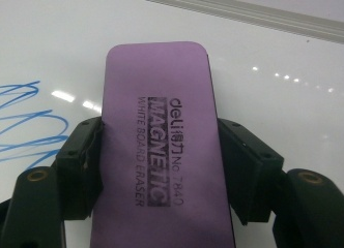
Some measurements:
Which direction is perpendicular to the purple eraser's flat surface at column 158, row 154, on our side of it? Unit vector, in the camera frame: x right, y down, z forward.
[0.07, -0.34, -0.94]
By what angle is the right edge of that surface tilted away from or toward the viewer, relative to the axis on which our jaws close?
Toward by 5 deg
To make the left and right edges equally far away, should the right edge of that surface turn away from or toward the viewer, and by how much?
Turn it toward the viewer by 1 deg
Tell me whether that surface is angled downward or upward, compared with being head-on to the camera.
Up
